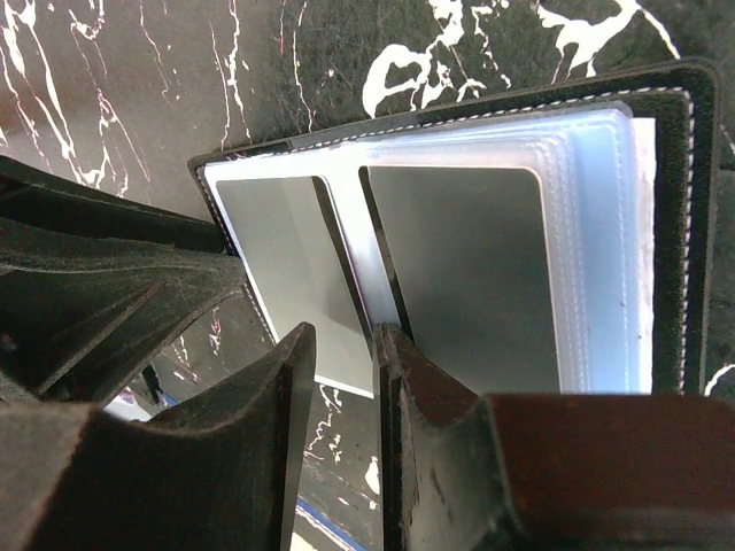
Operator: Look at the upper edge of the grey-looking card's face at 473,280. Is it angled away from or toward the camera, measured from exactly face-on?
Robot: Toward the camera
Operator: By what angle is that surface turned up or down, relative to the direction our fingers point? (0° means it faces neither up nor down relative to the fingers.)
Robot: 11° up
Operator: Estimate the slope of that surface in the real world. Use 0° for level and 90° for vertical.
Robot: 2°
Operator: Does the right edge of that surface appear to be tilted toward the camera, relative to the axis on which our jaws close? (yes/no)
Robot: Yes
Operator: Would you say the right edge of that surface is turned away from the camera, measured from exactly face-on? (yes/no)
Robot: No
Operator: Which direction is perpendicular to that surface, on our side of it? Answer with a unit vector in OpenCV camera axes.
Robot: [-0.59, 0.49, -0.64]
